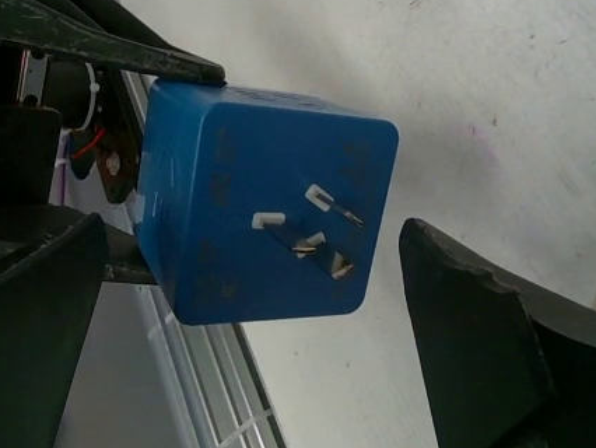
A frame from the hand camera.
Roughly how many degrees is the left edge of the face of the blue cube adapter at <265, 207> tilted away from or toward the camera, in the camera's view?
Toward by 21°.
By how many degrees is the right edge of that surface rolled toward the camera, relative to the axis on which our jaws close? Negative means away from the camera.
-22
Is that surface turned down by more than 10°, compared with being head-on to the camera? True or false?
True.
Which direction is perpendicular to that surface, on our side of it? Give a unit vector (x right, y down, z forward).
[0.40, 0.31, -0.86]
